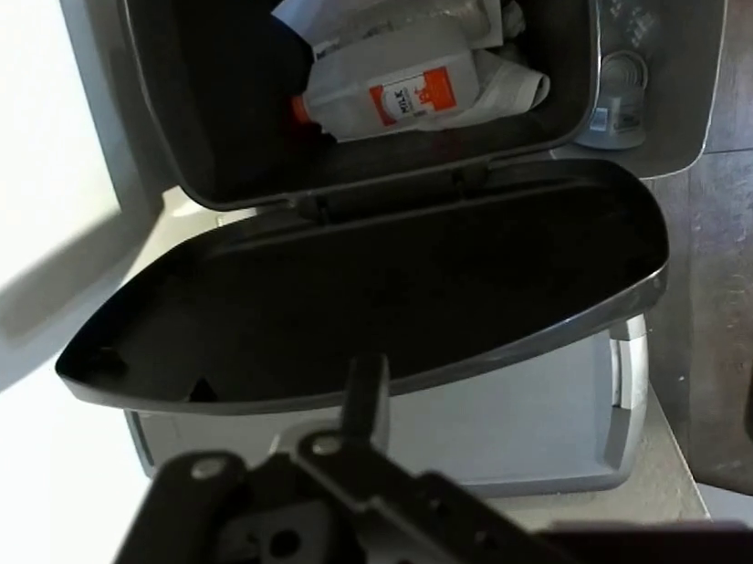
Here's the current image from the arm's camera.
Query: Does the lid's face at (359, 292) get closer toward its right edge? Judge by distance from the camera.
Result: Yep
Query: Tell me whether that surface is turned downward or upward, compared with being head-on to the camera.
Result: Upward
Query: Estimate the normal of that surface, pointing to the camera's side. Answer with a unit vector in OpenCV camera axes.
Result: [-0.25, -0.90, -0.36]
